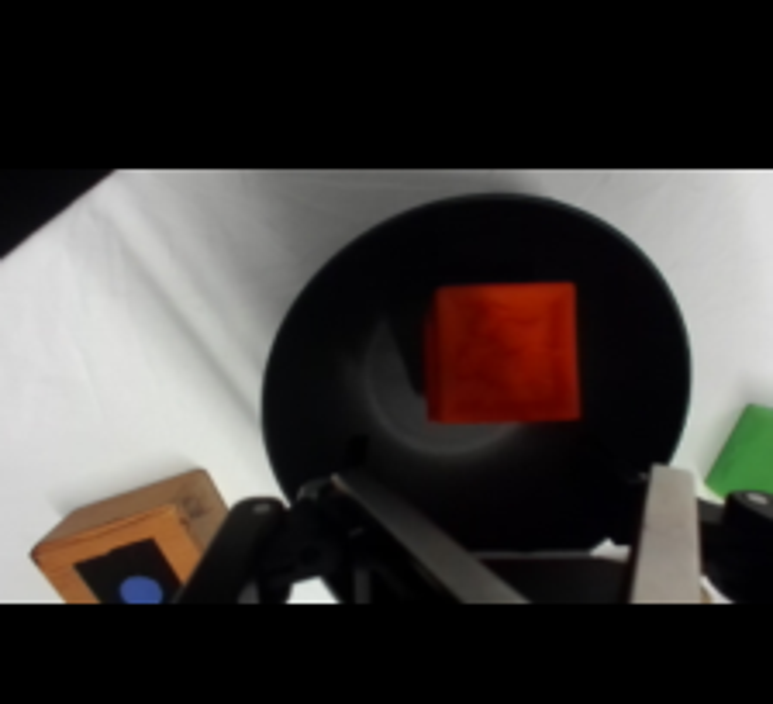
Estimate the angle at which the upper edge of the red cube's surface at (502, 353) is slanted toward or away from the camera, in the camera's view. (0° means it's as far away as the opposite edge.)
toward by 3°
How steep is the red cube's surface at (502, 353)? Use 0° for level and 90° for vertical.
10°
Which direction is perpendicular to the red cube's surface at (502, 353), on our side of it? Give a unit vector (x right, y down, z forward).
x=-0.01, y=0.05, z=-1.00
